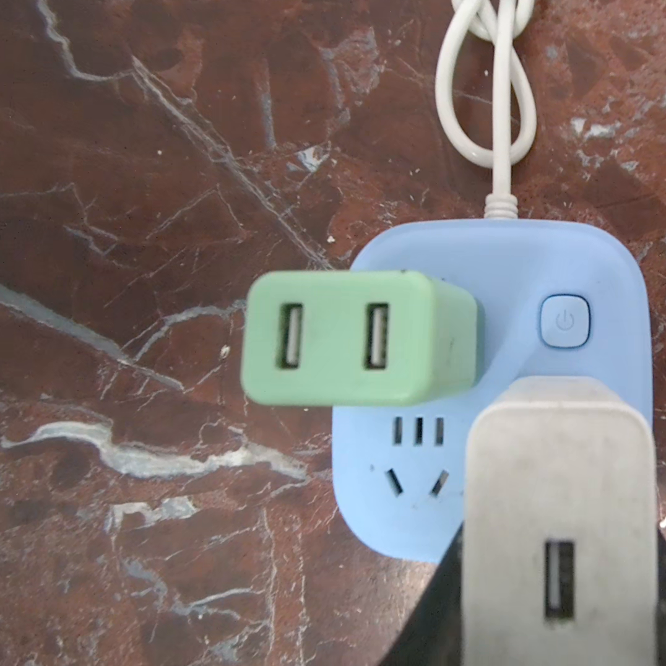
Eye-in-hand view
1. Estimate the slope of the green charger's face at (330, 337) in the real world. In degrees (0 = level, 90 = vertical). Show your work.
Normal (right, down, forward): x=-0.51, y=-0.01, z=-0.86
Up: x=-0.51, y=-0.02, z=-0.86
Result: 1°
